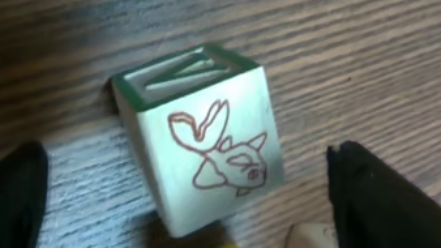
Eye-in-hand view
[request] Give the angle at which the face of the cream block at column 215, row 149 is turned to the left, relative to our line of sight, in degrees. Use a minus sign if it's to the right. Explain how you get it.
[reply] Normal (right, down, forward): (0.40, 0.35, -0.85)
Result: -25
